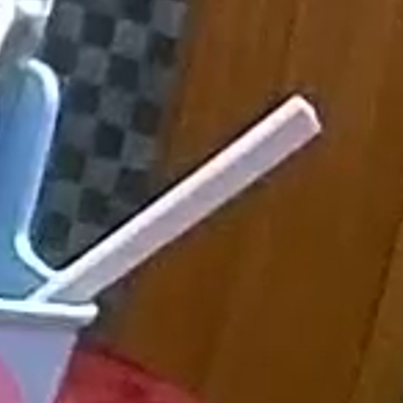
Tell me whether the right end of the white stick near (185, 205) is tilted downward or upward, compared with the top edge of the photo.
up
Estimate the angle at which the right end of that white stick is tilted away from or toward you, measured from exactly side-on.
toward by 1 deg
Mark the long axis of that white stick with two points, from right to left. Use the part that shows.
(314, 107) and (54, 301)
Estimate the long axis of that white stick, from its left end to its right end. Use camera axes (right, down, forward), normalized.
x=0.83, y=-0.56, z=-0.01
